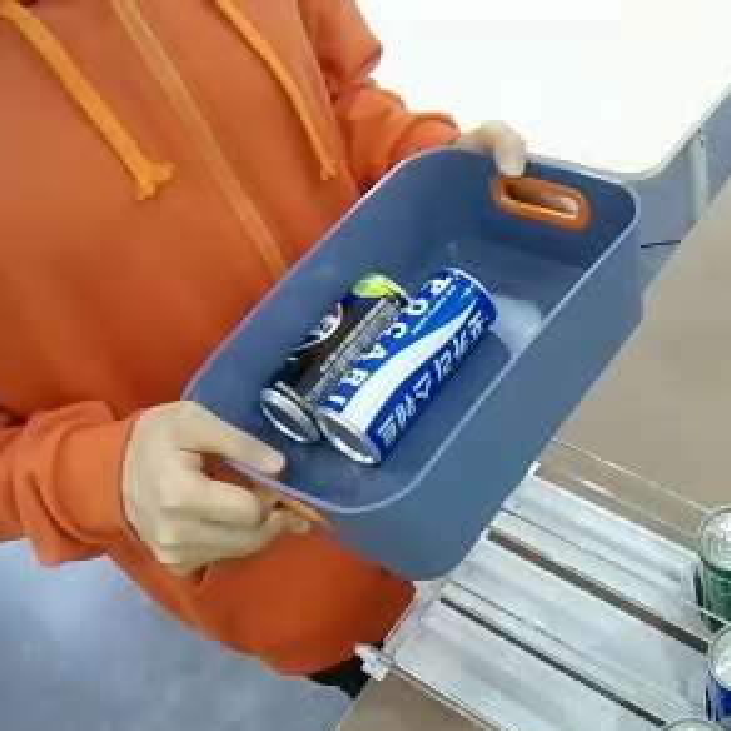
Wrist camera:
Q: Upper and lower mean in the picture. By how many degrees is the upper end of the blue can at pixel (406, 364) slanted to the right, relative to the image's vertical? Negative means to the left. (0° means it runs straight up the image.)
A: 38
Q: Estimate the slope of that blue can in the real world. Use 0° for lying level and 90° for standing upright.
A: 1 deg.
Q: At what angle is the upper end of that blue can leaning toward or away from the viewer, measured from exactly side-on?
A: Away from the viewer by 24 deg.
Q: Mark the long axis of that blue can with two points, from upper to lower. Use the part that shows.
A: (475, 280) and (341, 450)
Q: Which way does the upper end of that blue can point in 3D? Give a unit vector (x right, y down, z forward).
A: x=0.58, y=-0.73, z=0.37
